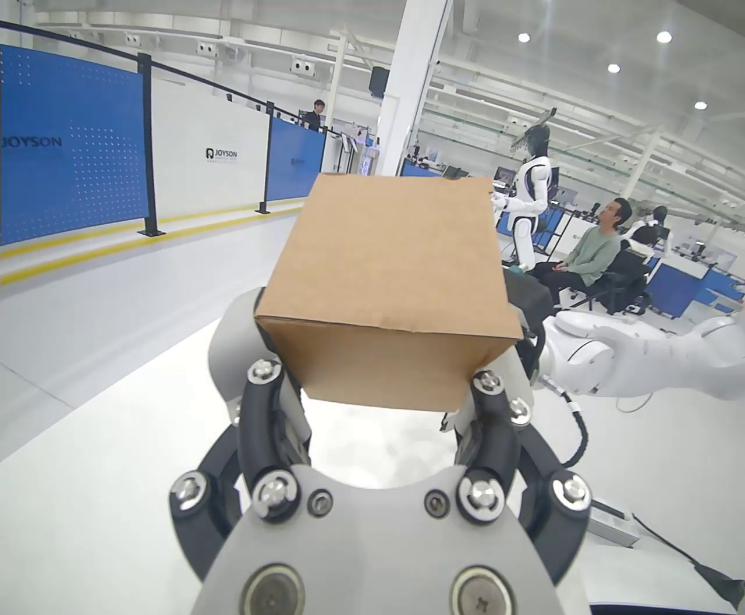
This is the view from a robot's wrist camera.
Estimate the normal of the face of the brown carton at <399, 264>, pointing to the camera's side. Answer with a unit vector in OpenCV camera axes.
x=-0.02, y=-0.59, z=-0.81

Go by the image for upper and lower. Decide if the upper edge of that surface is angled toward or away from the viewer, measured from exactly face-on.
away from the viewer

